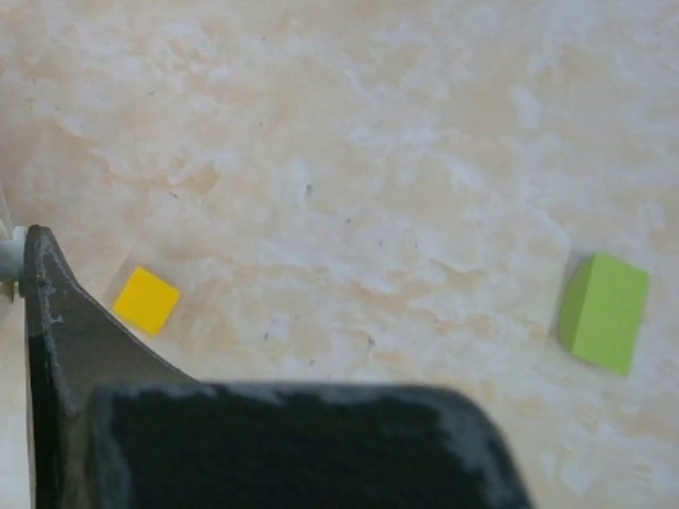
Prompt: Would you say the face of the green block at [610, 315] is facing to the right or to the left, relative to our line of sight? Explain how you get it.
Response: Normal (right, down, forward): x=0.34, y=-0.16, z=-0.93
Result: To the right

